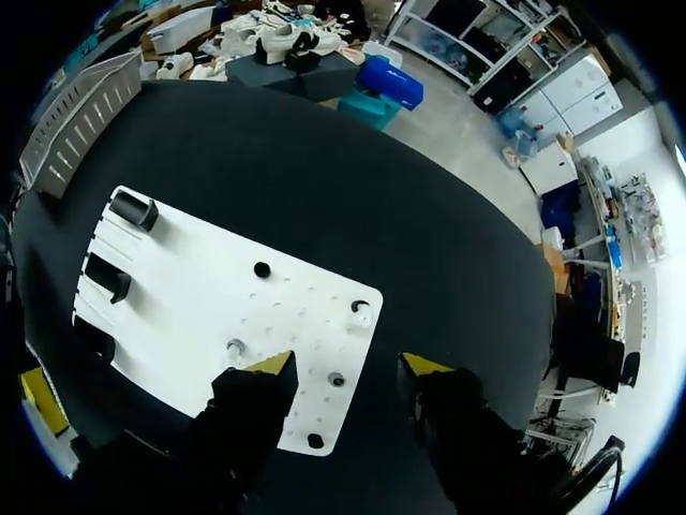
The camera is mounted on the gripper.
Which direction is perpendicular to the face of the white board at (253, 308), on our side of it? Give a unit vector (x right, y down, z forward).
[0.26, -0.22, -0.94]

